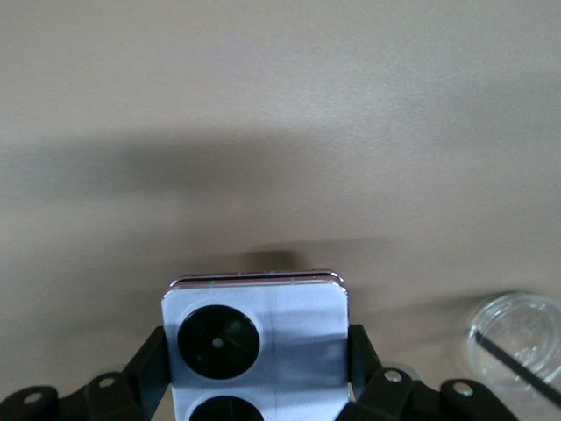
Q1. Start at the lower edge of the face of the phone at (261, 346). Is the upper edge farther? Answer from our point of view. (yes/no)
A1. No

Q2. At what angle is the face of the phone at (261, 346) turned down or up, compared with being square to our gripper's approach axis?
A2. 2 deg down

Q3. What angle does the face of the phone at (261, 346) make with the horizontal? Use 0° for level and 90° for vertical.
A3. 3 deg

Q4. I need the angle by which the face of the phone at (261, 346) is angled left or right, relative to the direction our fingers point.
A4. 2 deg right

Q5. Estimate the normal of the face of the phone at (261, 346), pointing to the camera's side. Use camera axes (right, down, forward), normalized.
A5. (0.04, 0.15, -0.99)

